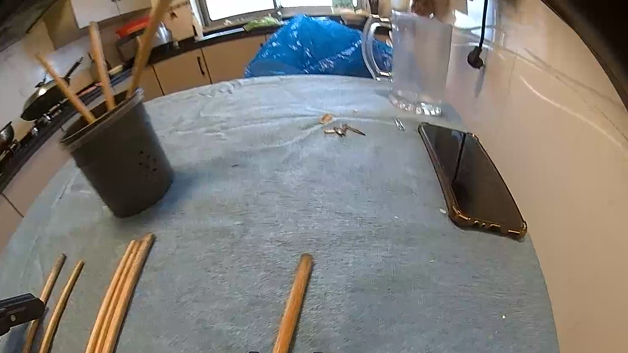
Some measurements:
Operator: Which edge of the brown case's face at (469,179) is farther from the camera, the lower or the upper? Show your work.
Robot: Normal (right, down, forward): (-0.08, -0.79, -0.61)
Result: upper
